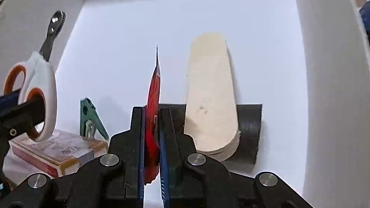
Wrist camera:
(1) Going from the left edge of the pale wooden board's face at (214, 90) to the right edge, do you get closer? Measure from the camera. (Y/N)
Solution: Y
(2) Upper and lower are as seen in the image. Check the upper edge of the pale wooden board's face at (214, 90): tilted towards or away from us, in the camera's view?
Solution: Away.
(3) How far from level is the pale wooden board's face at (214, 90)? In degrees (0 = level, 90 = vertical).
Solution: 26°.
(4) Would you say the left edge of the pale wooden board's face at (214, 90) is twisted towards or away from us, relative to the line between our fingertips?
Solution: Away.
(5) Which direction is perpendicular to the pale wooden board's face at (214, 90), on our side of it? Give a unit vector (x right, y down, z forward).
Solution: x=-0.22, y=-0.68, z=-0.70
